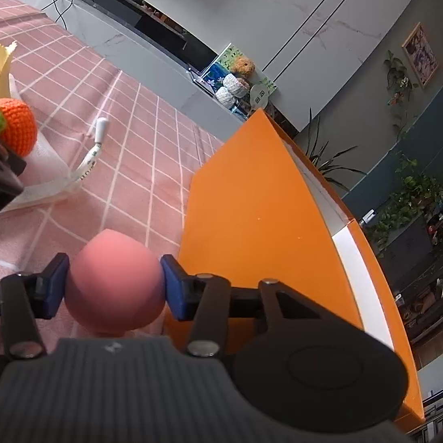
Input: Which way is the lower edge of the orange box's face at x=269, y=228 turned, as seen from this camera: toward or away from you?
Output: toward me
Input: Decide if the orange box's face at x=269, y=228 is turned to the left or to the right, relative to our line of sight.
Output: to the left
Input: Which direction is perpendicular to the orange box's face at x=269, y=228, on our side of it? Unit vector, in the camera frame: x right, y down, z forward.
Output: x=-0.72, y=-0.57, z=-0.41
